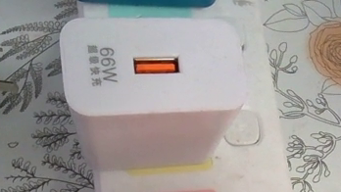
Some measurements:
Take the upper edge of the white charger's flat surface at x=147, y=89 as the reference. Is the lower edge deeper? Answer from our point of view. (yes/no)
no
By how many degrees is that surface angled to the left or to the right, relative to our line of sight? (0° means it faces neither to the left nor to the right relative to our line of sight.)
4 degrees to the right
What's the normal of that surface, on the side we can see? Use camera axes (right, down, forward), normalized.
x=0.11, y=-0.43, z=-0.90
